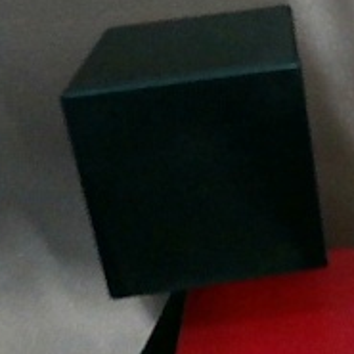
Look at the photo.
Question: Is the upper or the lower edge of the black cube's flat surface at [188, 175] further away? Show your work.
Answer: Normal (right, down, forward): [-0.06, 0.44, -0.89]
Result: the lower edge

